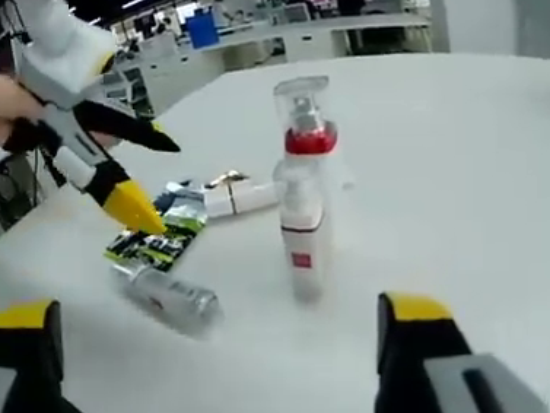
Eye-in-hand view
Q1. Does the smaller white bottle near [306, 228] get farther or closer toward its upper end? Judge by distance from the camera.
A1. closer

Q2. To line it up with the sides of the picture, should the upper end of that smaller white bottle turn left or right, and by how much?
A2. turn it 6 deg right

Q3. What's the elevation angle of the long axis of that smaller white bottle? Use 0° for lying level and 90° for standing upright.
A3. 82 deg

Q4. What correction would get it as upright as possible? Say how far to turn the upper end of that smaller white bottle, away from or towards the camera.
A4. turn it 8 deg towards the camera

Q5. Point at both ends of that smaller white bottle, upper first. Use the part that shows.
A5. [296, 156] and [312, 301]

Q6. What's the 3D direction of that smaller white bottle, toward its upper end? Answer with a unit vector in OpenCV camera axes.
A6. [-0.16, -0.87, -0.46]

